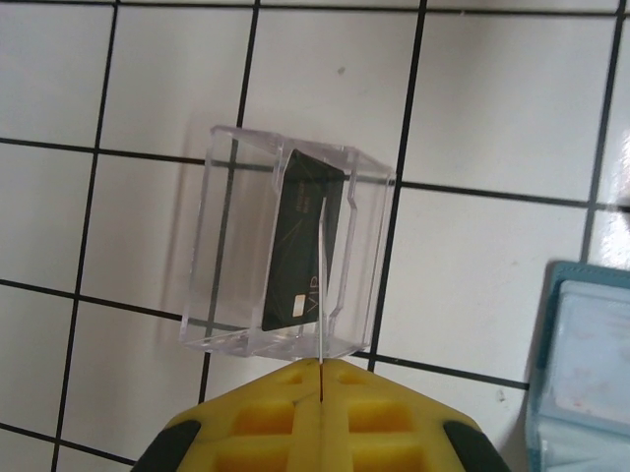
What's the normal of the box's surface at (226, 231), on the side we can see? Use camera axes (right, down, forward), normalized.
(-0.20, -0.02, -0.98)

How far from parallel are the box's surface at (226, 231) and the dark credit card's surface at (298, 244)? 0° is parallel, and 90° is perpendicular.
68 deg

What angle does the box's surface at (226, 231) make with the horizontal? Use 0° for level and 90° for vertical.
0 deg

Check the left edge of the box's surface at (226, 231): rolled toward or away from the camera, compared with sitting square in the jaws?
Away

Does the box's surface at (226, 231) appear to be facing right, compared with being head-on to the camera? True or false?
False

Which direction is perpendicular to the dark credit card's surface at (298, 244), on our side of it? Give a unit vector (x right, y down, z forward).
(0.83, 0.12, -0.55)

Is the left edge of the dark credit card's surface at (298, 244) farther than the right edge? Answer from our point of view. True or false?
False

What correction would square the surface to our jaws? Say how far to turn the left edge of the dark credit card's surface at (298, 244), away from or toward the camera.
Turn it away from the camera by 56 deg

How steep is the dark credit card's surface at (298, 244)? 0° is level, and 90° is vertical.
68 deg

